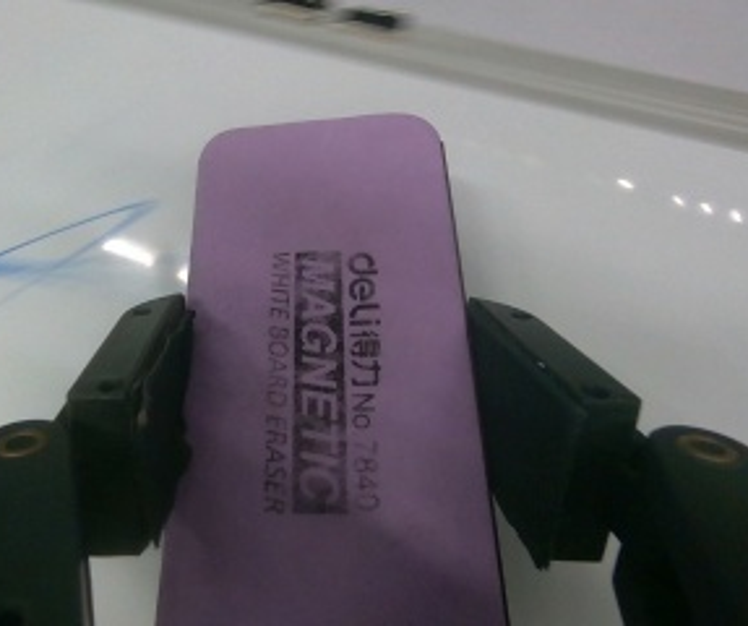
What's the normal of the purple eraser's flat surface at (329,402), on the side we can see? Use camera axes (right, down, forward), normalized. (0.02, -0.35, -0.94)
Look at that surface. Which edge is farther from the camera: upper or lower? the upper edge
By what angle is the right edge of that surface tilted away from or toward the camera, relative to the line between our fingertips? 9° toward the camera
